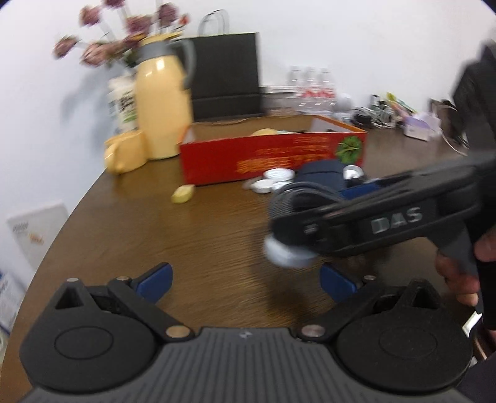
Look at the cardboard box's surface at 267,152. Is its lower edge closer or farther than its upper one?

Farther.

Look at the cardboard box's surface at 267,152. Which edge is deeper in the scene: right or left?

Right.

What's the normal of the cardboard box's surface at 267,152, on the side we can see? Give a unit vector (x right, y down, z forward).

(0.18, 0.50, -0.85)

